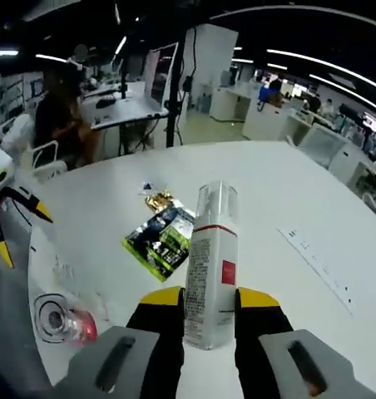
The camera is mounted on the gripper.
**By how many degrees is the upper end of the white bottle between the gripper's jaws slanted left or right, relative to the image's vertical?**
5° right.

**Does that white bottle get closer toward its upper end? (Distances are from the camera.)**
No.

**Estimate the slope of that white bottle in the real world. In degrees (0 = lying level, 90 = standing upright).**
16°.

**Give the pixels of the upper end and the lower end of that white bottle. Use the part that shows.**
[219, 180] and [205, 350]

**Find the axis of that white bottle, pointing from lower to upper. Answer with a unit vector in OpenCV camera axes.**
[0.15, -0.83, 0.53]

